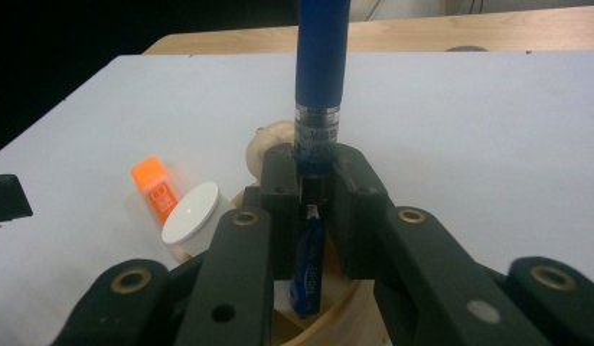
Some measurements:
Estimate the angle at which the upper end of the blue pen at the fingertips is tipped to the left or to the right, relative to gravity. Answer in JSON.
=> {"direction": "right", "degrees": 24}
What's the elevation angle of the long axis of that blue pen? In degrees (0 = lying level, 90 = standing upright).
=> 62°.
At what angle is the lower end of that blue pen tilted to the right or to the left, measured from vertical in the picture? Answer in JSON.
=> {"direction": "left", "degrees": 4}
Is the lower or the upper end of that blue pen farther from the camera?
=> The lower end.
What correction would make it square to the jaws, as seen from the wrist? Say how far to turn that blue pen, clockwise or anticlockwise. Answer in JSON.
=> {"turn": "anticlockwise", "degrees": 1}
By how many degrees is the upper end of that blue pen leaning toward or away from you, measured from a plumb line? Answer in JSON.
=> {"direction": "away", "degrees": 17}
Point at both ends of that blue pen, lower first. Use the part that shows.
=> x=305, y=318 and x=326, y=0
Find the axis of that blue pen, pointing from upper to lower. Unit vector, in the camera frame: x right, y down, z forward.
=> [-0.03, 0.89, 0.45]
